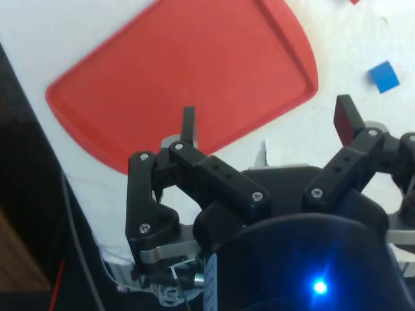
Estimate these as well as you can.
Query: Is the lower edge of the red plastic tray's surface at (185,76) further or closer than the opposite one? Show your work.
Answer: Normal (right, down, forward): x=0.01, y=0.69, z=-0.72
Result: Further
